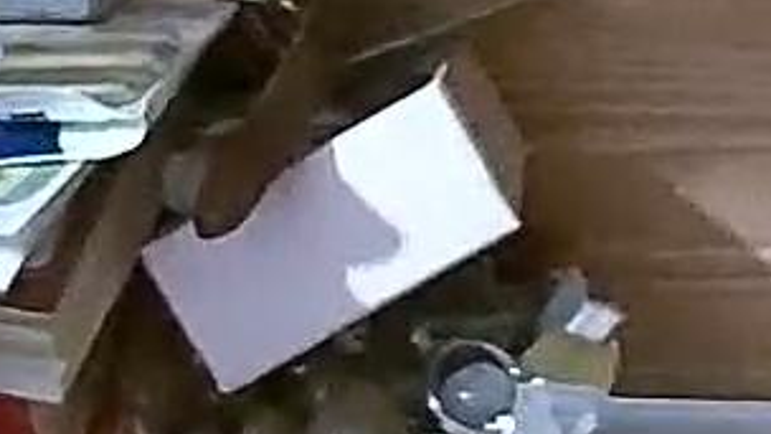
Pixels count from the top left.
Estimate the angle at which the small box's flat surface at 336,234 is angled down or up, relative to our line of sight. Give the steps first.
Normal (right, down, forward): (-0.09, 0.30, -0.95)
Result: 18 degrees down
